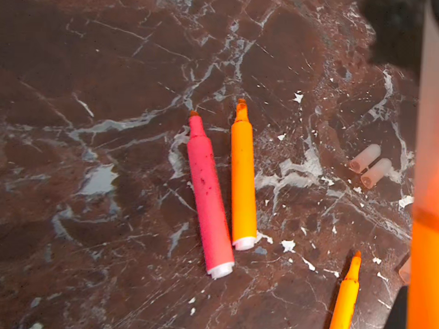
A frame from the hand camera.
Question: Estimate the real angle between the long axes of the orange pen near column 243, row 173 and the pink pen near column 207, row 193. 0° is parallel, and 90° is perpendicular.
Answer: 8°.

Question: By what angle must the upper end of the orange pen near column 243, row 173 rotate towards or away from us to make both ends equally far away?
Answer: Turn it 25° towards us.

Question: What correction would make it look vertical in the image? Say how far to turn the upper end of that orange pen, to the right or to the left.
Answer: Turn it 2° right.

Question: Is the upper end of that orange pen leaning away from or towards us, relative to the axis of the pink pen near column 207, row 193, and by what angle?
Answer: 2° away.

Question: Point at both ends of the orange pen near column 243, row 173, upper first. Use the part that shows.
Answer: column 240, row 99 and column 246, row 249

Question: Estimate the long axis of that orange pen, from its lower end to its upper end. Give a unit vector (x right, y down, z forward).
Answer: (-0.03, -0.91, 0.42)

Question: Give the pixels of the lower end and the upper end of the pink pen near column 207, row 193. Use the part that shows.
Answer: column 221, row 277 and column 193, row 111

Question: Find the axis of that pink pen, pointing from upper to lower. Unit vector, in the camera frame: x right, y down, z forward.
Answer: (0.18, 0.90, -0.40)

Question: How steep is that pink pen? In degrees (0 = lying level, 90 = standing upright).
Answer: 0°.

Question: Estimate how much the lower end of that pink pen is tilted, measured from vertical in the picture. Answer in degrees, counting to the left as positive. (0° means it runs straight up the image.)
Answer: -10

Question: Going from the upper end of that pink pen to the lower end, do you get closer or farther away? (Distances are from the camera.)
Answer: Closer.

